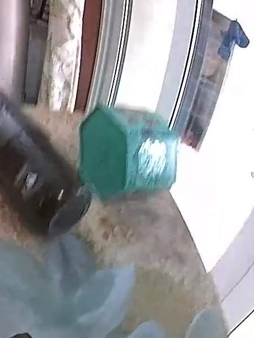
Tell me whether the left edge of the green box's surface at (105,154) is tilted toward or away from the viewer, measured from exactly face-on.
Away.

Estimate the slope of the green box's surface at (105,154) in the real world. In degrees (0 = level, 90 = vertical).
90°.

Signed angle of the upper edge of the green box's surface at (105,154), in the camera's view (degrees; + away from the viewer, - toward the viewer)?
-5

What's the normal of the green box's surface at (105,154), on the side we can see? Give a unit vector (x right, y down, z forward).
(-0.77, 0.05, -0.64)

